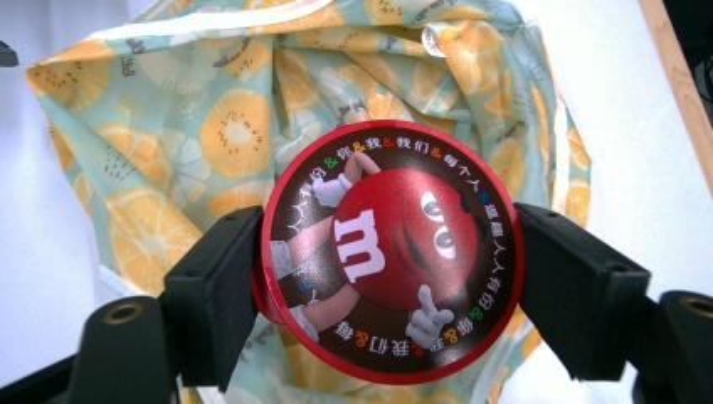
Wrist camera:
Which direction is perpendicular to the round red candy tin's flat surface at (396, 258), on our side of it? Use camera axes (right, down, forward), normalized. [0.08, -0.19, -0.98]
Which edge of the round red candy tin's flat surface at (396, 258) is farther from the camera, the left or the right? right
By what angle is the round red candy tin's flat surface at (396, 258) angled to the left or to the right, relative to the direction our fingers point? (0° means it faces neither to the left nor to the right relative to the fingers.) 5 deg right
